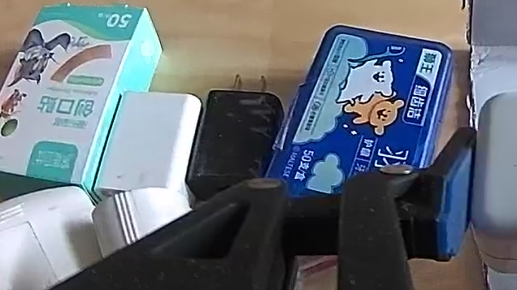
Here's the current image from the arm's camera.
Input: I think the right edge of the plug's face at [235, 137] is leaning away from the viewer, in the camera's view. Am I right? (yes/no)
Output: no
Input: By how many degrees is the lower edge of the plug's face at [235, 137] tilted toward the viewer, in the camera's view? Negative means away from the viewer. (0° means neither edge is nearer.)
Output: 34
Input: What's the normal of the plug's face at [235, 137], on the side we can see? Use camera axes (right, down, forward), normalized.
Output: [-0.23, -0.53, -0.81]
